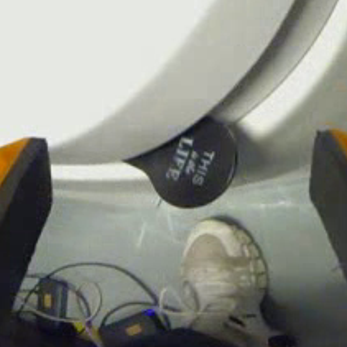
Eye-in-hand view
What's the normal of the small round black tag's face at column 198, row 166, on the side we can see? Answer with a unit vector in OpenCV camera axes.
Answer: (-0.54, 0.02, -0.84)
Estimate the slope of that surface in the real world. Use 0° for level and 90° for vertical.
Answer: 9 deg.
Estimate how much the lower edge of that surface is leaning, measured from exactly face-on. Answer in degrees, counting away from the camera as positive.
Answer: 1
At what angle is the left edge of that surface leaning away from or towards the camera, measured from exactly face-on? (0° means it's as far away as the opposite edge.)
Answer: 30 deg away from the camera.
